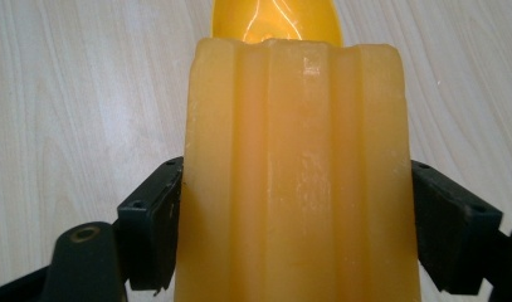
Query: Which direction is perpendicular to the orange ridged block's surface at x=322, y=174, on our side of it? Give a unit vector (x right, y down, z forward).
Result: x=-0.02, y=-0.14, z=-0.99
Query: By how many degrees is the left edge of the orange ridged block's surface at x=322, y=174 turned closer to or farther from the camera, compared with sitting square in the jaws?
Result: 0 deg
